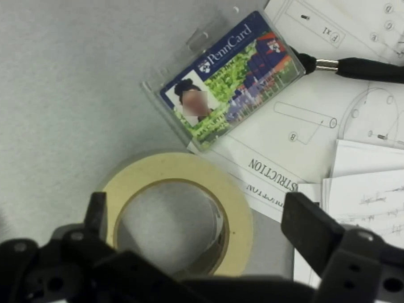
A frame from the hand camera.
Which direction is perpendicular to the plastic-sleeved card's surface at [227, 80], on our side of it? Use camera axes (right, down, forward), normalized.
x=0.21, y=0.18, z=-0.96
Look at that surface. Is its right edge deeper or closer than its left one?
Deeper
